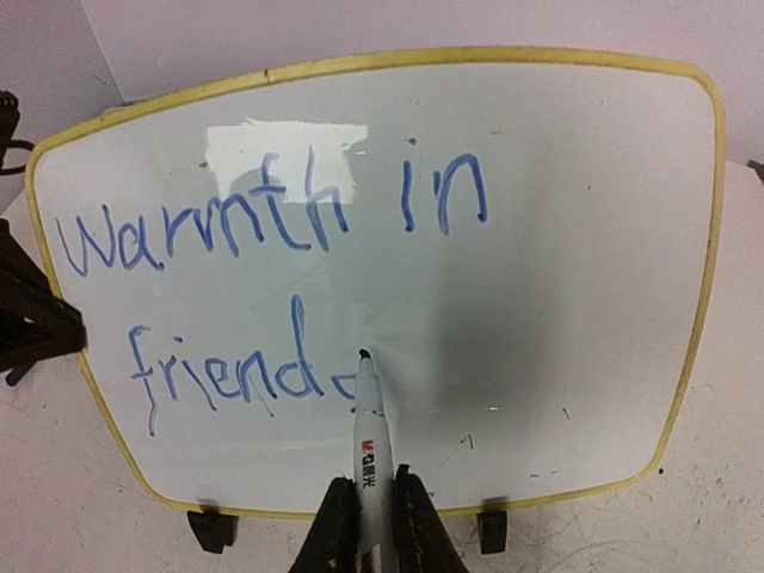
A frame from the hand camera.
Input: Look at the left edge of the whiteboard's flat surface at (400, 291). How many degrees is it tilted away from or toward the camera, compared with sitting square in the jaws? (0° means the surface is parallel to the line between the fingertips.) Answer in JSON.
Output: {"direction": "away", "degrees": 3}
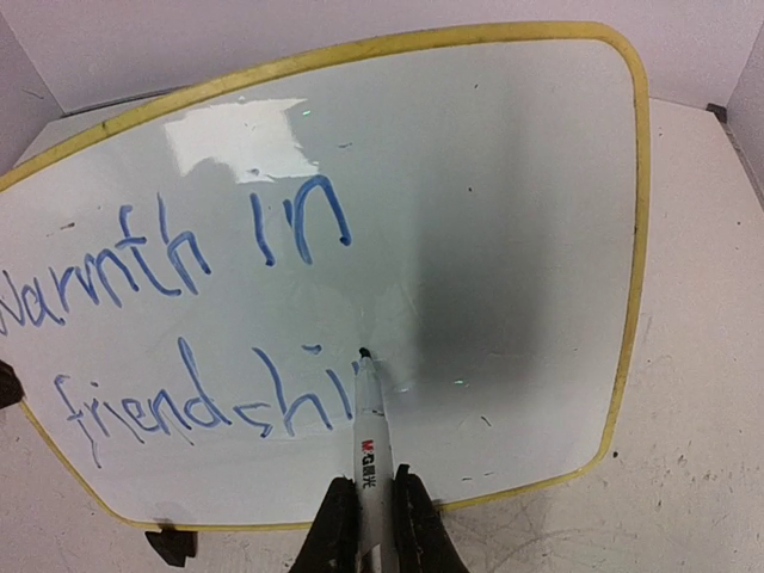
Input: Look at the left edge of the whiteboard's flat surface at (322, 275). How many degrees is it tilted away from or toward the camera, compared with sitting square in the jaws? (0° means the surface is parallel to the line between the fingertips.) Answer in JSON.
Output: {"direction": "toward", "degrees": 2}
